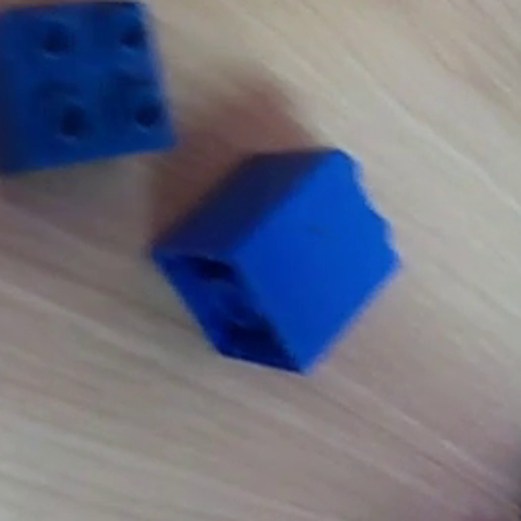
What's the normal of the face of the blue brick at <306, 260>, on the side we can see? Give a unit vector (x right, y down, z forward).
(0.62, 0.02, -0.79)

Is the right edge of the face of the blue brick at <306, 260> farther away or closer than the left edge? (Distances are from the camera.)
farther away

